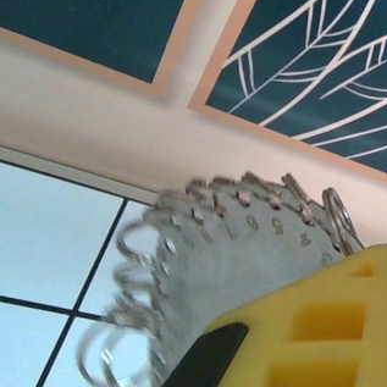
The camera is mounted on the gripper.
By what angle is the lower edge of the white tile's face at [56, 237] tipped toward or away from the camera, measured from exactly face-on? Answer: 27 degrees toward
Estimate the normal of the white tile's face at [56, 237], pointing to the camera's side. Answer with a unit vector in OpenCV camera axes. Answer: [0.26, -0.51, -0.82]
